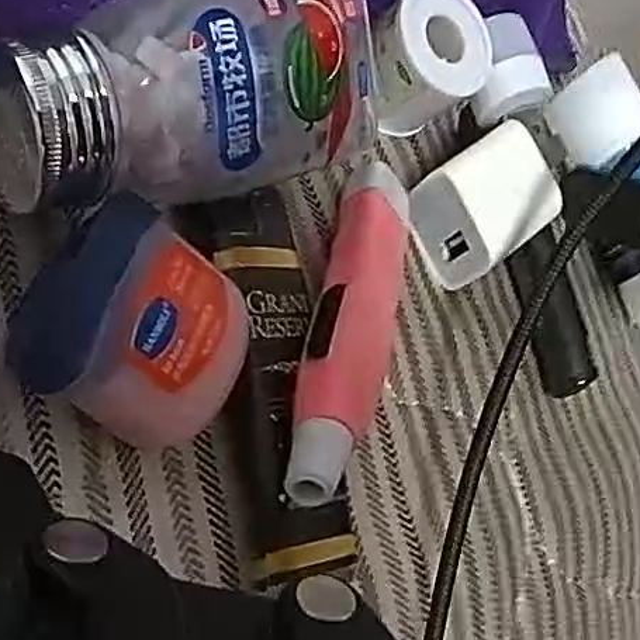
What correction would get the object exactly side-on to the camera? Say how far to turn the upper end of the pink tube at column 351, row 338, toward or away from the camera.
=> turn it 47 deg toward the camera
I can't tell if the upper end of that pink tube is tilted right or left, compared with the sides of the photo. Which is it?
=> right
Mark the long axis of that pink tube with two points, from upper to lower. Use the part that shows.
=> column 381, row 164 and column 304, row 508
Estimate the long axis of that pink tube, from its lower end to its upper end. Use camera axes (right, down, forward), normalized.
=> (0.17, -0.68, 0.71)
